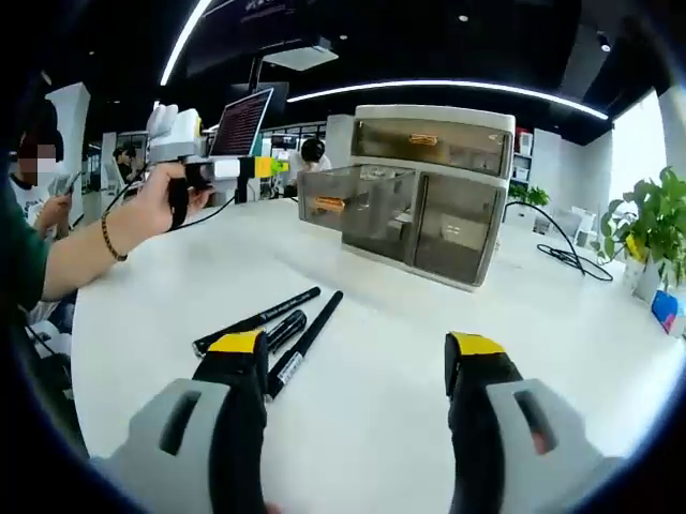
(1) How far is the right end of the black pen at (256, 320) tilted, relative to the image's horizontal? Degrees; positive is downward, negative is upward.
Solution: -24
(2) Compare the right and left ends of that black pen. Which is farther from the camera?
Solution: right
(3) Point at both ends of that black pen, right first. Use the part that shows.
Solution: (320, 290) and (192, 346)
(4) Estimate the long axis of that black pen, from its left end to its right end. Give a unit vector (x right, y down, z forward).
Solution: x=0.62, y=-0.24, z=0.75
